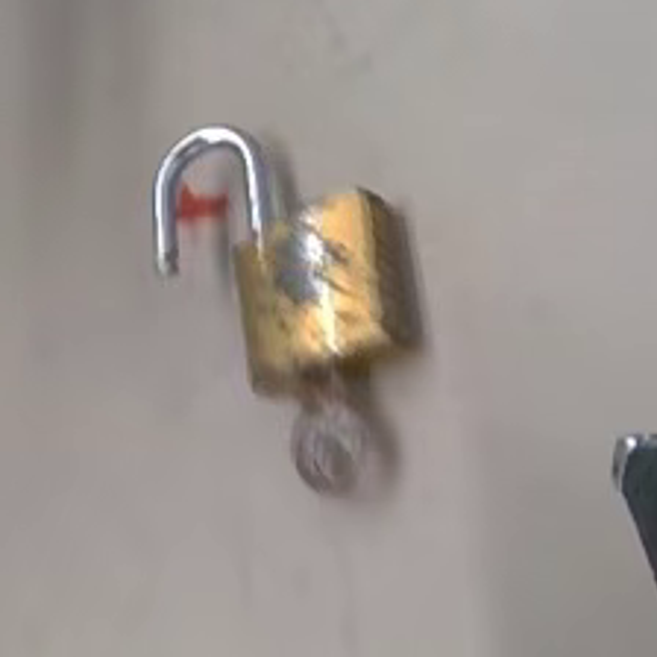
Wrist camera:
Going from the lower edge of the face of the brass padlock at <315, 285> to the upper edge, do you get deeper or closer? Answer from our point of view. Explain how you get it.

Normal (right, down, forward): (-0.59, -0.24, -0.77)
Result: deeper

